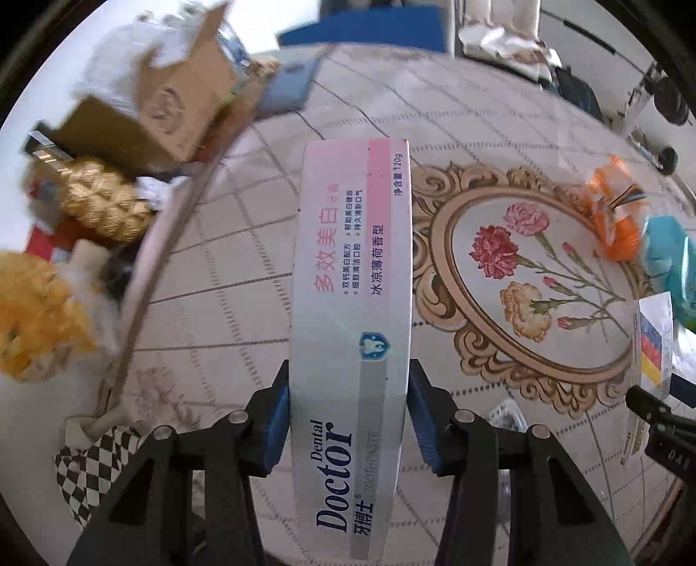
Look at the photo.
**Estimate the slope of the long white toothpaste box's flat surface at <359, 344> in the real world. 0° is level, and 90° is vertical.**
9 degrees.

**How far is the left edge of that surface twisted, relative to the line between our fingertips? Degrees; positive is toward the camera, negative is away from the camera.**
-9

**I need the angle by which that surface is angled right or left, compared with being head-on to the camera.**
6 degrees left.

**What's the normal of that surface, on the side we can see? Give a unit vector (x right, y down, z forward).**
x=-0.15, y=-0.13, z=-0.98

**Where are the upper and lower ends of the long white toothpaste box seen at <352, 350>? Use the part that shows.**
<360, 136> and <341, 559>

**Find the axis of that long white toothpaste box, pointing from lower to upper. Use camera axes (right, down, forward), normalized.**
x=0.04, y=-0.99, z=0.12

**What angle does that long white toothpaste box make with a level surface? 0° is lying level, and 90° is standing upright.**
8 degrees.

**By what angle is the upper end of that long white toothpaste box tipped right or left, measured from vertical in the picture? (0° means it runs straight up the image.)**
3 degrees right.

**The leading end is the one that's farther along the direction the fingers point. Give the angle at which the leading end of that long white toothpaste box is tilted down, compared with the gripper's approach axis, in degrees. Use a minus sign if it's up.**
-70

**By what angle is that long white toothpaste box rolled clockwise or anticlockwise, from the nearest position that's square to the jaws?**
2 degrees clockwise.

